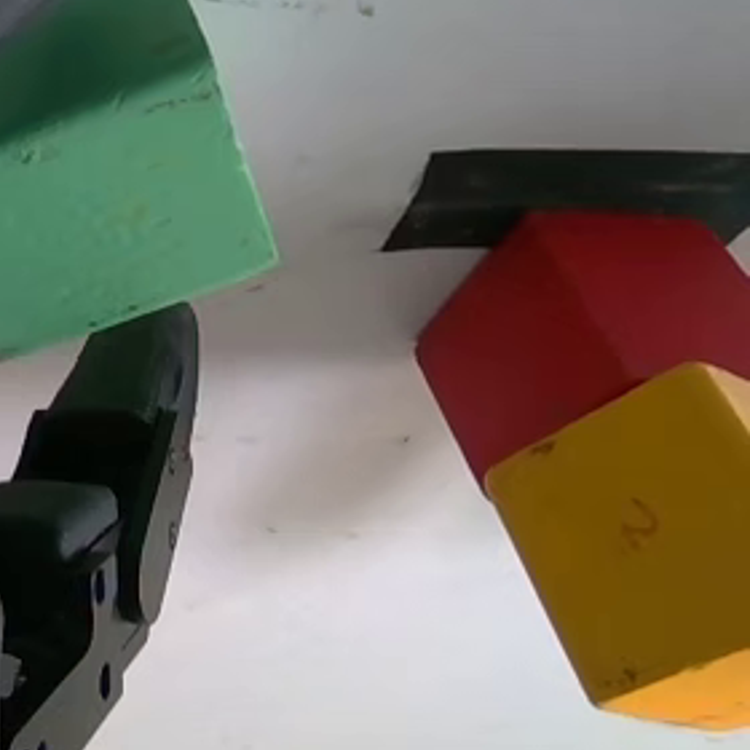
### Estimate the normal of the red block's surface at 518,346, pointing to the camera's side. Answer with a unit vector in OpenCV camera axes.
(-0.83, -0.06, -0.55)

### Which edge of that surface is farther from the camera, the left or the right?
The left edge.

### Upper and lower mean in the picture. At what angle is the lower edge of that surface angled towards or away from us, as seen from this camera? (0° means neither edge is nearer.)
6 degrees towards us.

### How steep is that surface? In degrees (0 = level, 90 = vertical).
89 degrees.

